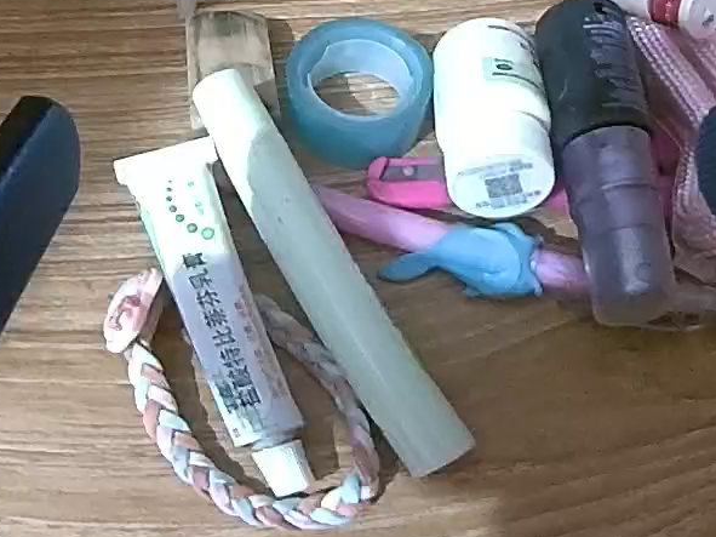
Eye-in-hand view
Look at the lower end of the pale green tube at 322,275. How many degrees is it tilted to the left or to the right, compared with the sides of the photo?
to the right by 32°
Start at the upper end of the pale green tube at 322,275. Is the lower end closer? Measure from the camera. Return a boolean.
true
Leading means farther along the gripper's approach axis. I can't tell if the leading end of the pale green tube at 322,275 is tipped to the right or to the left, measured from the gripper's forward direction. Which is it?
to the left
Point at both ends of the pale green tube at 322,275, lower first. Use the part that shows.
449,463 and 209,76
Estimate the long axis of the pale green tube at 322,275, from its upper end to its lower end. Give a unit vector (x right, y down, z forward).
x=0.51, y=0.84, z=-0.16
